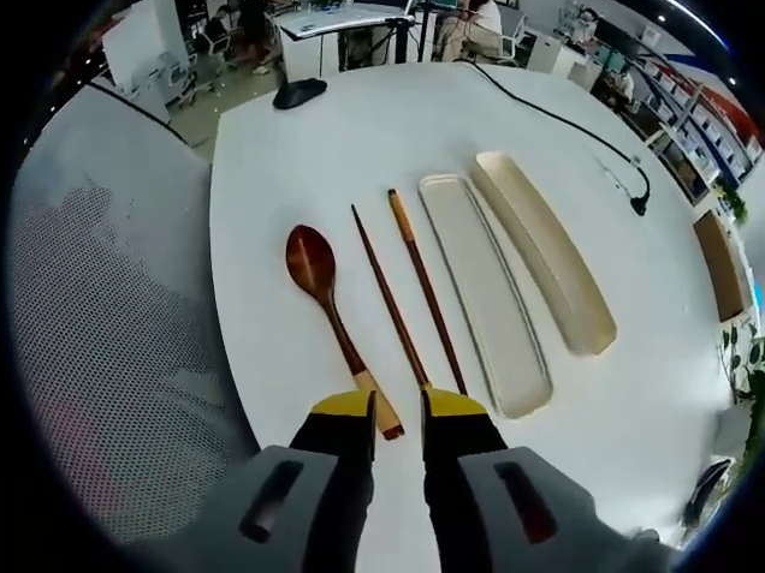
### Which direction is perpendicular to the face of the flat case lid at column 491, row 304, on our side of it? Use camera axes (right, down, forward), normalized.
x=0.00, y=-0.38, z=-0.93

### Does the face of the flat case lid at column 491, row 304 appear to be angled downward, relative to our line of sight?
No.

